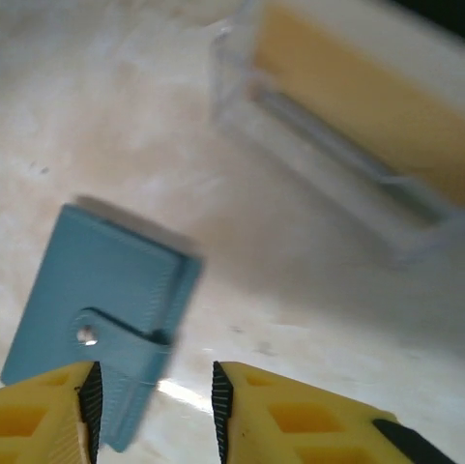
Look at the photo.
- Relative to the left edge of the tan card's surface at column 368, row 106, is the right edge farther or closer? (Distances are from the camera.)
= closer
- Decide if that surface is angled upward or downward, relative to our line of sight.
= down
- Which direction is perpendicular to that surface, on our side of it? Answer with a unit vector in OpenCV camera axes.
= (-0.68, 0.66, -0.32)
